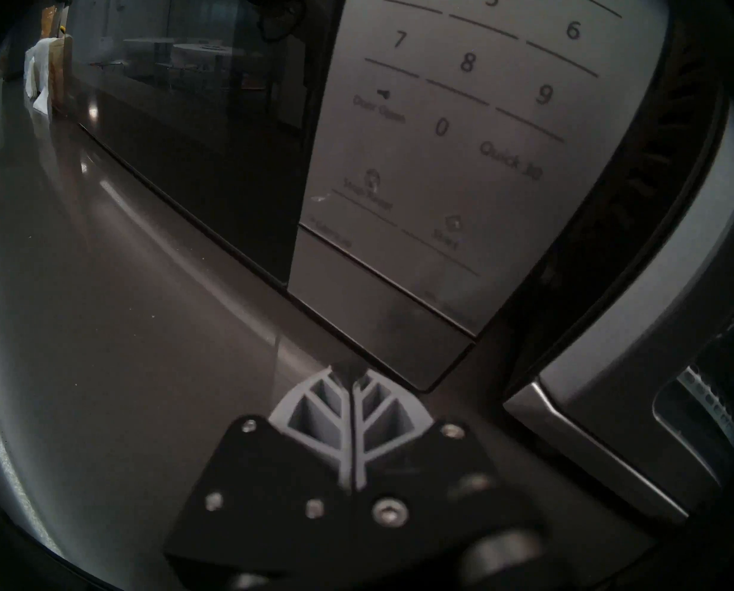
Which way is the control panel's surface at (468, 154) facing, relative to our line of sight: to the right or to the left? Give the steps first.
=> Normal (right, down, forward): [-0.52, 0.46, -0.73]
Result: To the left
